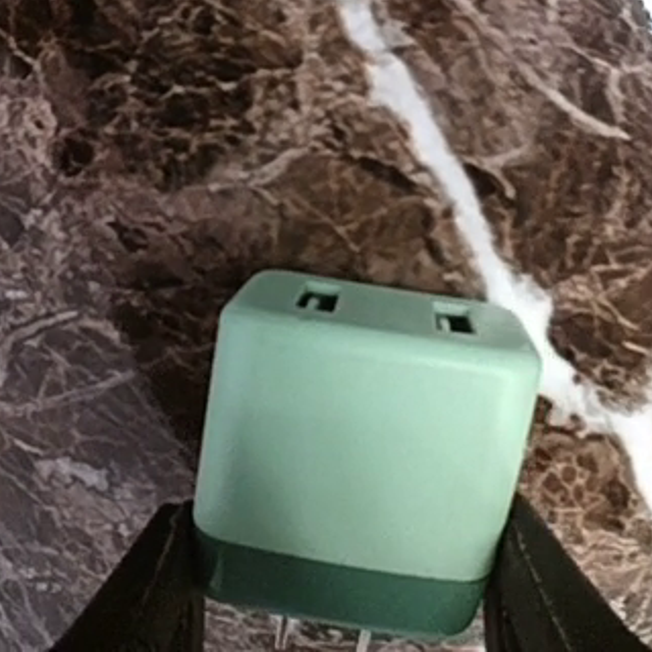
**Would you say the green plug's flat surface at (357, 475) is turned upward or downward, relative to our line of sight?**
downward

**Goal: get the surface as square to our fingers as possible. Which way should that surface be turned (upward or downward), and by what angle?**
turn it downward by 24°

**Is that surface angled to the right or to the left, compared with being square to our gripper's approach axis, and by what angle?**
to the left by 6°

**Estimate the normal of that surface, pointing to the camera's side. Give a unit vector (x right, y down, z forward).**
[-0.12, 0.23, -0.97]

